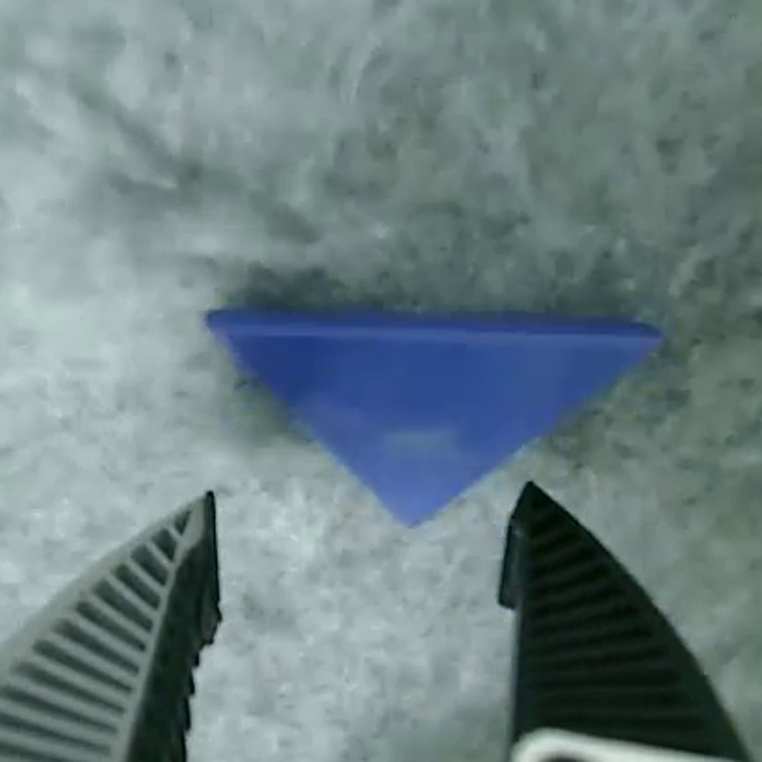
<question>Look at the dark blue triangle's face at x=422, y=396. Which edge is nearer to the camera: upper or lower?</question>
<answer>The upper edge</answer>
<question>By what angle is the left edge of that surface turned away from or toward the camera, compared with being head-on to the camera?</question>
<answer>8 degrees toward the camera</answer>
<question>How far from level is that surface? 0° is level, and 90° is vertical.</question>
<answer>4 degrees</answer>
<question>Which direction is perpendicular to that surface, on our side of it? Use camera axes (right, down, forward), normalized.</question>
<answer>(0.08, 0.45, -0.89)</answer>
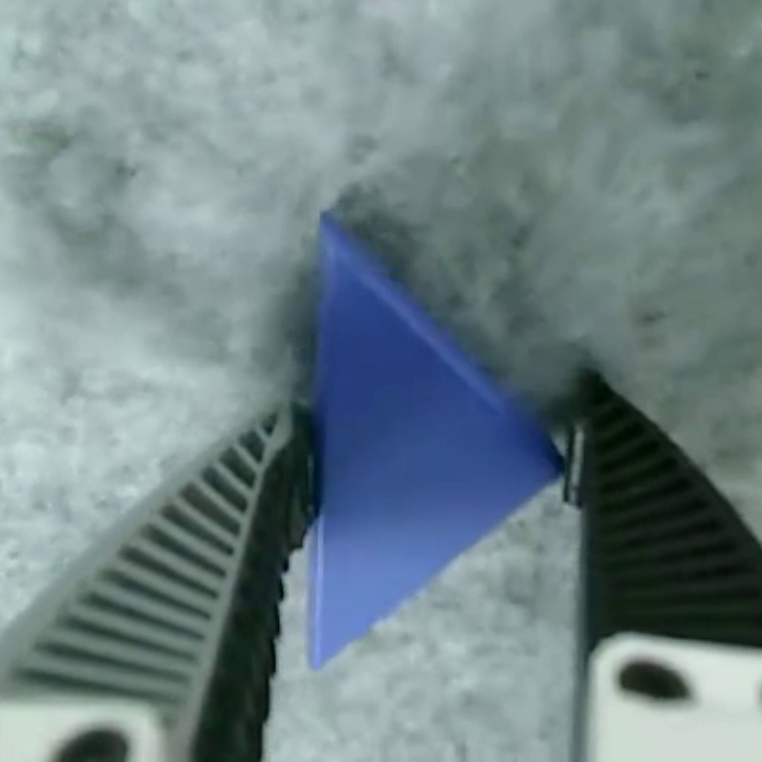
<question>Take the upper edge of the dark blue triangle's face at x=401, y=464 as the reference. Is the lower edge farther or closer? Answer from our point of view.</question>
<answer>Farther</answer>
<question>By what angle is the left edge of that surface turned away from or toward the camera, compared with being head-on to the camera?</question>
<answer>3 degrees toward the camera</answer>
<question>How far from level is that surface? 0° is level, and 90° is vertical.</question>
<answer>3 degrees</answer>
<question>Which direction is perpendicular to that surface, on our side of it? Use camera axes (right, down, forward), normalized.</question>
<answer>(0.02, 0.45, -0.90)</answer>
